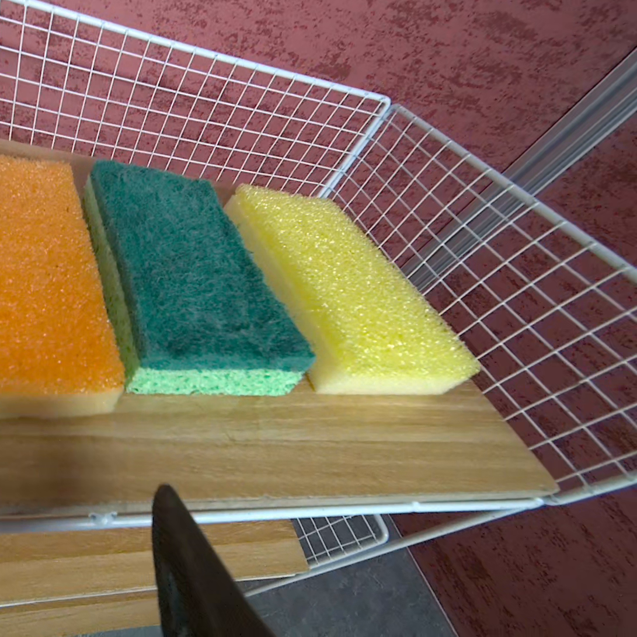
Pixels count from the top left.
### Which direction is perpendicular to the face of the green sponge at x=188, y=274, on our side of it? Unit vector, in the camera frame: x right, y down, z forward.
x=0.59, y=-0.63, z=-0.51

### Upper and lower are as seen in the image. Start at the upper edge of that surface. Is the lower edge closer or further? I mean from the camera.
Closer

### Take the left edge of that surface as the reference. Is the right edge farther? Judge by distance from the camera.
Yes

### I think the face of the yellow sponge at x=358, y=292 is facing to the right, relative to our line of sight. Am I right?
Yes

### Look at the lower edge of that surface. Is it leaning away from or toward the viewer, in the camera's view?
Toward the viewer

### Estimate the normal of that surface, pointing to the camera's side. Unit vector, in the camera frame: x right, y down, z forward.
x=0.58, y=-0.63, z=-0.52

